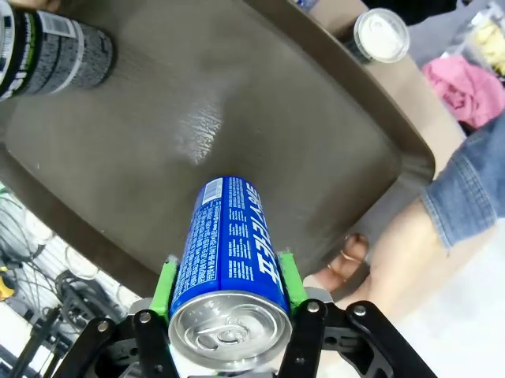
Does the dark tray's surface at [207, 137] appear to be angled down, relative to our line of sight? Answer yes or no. yes
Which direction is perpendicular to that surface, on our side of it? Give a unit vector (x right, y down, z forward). (0.04, 0.38, -0.92)
